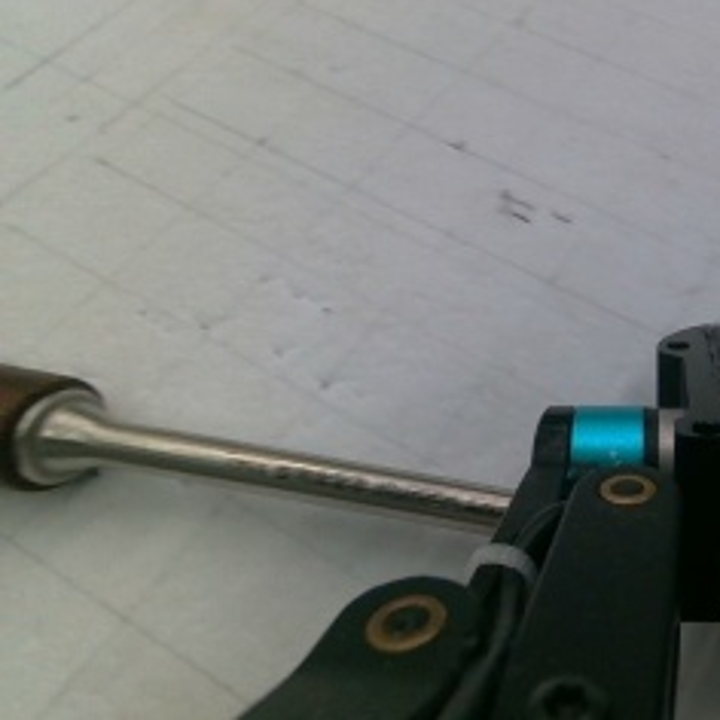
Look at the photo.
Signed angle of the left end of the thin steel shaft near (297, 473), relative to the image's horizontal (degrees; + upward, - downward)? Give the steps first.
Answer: Ends: left (21, 427); right (507, 509)
Result: 10
